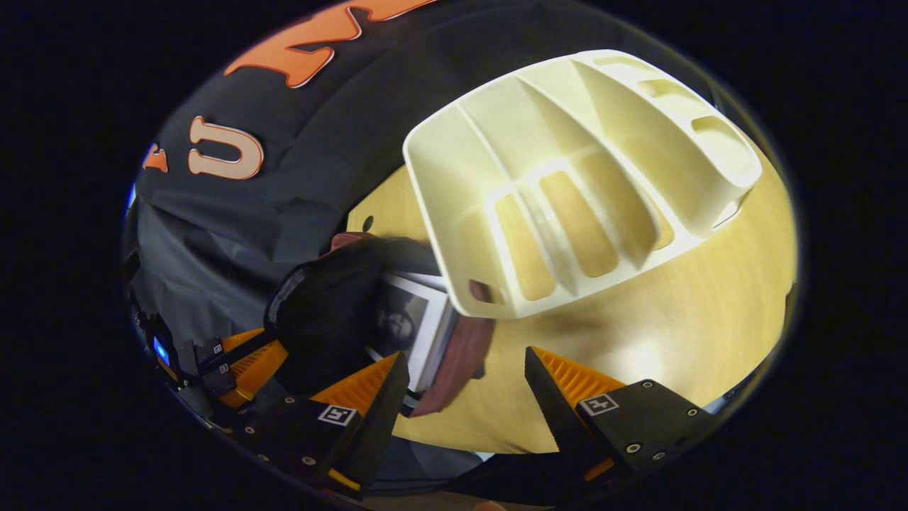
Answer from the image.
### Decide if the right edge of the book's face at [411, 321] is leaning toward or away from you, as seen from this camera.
toward

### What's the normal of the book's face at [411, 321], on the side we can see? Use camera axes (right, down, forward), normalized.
[-0.56, -0.28, -0.78]

